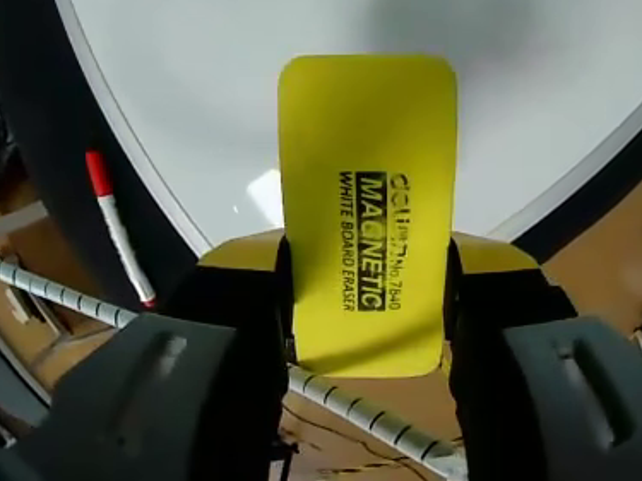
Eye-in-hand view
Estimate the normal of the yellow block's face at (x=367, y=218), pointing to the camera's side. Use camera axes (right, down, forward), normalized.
[-0.11, 0.38, -0.92]
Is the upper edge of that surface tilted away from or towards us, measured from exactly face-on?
Towards.
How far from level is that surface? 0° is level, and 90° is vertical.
6°.
